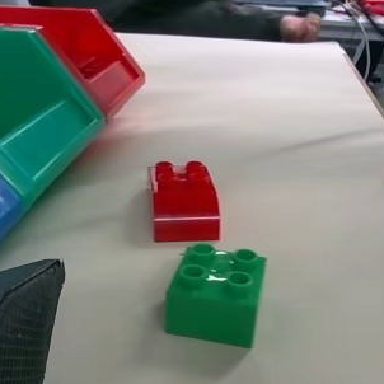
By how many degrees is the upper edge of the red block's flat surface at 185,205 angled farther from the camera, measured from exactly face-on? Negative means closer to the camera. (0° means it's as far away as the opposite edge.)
33
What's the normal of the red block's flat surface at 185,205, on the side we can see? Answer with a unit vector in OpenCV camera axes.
(0.00, -0.56, -0.83)
